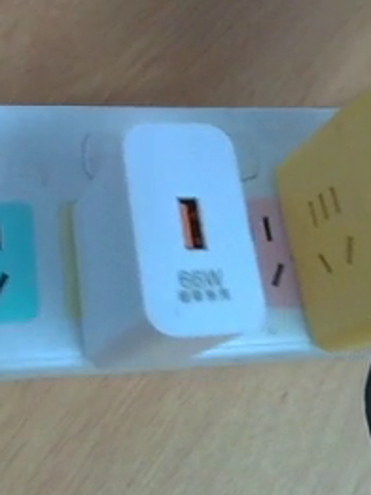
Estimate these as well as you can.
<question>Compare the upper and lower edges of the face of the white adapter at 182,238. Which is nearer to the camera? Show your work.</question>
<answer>Normal (right, down, forward): [0.31, -0.27, -0.91]
Result: the lower edge</answer>
